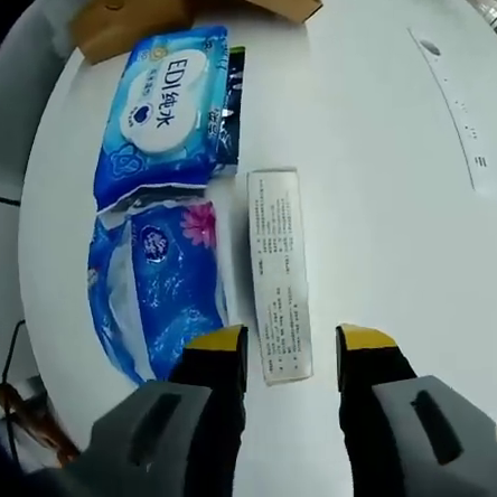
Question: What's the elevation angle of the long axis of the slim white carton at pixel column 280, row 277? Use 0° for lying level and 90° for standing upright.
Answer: 0 degrees

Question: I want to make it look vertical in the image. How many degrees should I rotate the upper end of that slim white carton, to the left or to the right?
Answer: Turn it right by 4 degrees

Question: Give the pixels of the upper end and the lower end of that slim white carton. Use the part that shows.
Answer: column 274, row 169 and column 289, row 383

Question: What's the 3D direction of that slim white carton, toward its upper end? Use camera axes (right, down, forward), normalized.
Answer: (-0.05, -1.00, 0.05)

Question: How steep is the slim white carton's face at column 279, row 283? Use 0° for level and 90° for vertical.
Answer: 3 degrees

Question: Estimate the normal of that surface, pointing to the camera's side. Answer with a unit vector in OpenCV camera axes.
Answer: (0.00, -0.05, -1.00)

